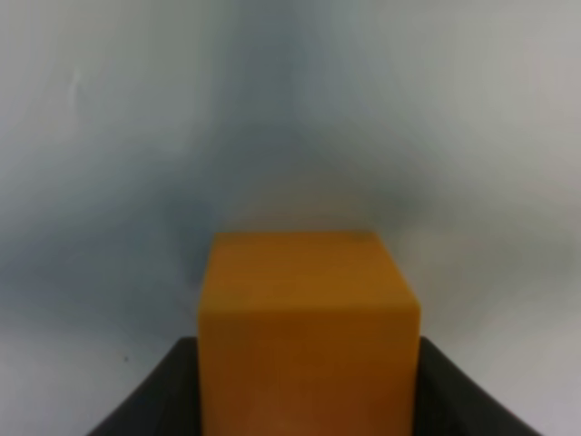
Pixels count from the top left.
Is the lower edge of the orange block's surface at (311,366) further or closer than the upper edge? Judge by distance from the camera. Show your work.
Normal (right, down, forward): [0.09, 0.22, -0.97]
Result: further
